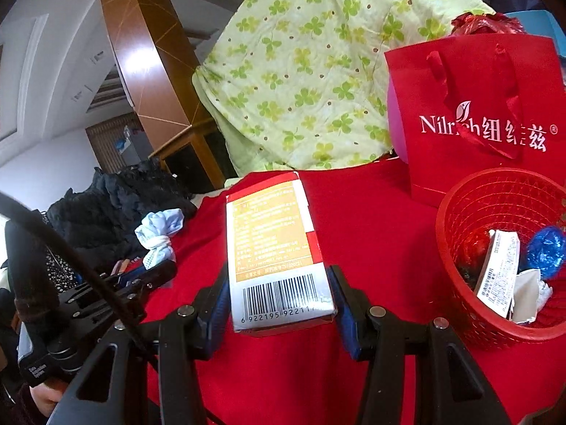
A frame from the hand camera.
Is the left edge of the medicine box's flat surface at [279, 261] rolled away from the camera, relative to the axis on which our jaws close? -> Yes
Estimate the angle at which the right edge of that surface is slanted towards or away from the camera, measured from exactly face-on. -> Towards the camera by 13°
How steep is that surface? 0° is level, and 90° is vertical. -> 34°
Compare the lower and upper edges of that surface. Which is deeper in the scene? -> The upper edge
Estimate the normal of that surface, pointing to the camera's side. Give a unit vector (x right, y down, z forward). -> x=-0.19, y=-0.49, z=-0.85
